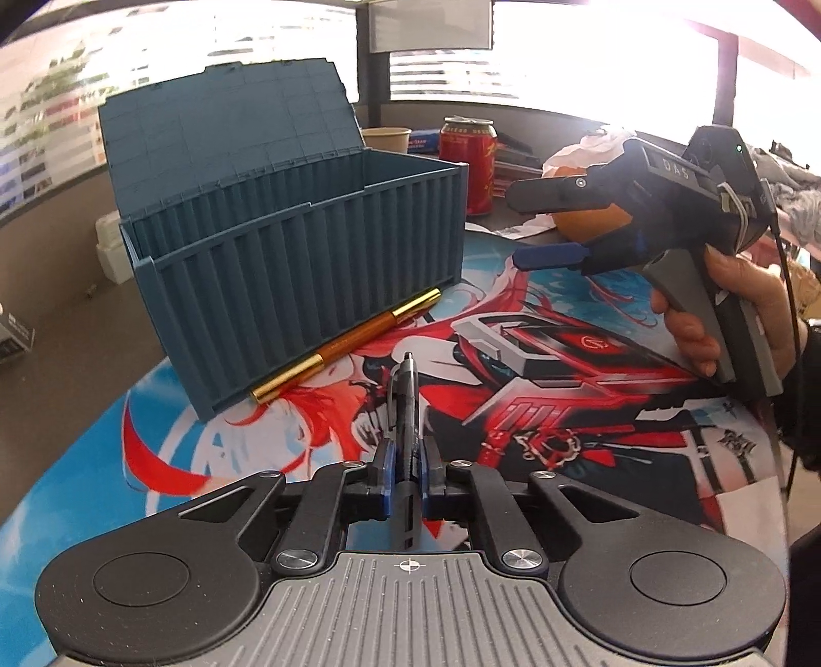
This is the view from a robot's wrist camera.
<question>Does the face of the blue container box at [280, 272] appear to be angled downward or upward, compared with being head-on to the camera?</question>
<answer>Downward.</answer>
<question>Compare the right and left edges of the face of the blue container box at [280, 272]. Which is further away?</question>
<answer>The right edge.</answer>
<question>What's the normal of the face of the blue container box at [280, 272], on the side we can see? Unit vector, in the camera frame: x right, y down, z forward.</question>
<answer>(0.70, 0.43, -0.58)</answer>
